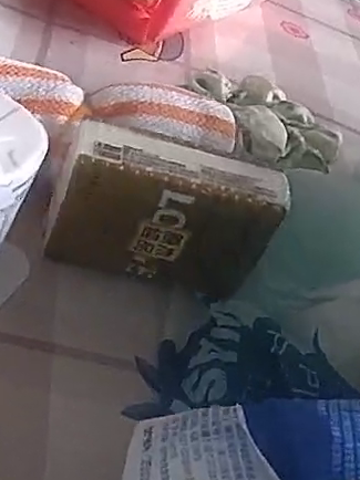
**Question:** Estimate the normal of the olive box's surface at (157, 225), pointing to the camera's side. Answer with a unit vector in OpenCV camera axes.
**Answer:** (0.00, 0.70, -0.71)

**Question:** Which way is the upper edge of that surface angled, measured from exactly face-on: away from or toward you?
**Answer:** Toward

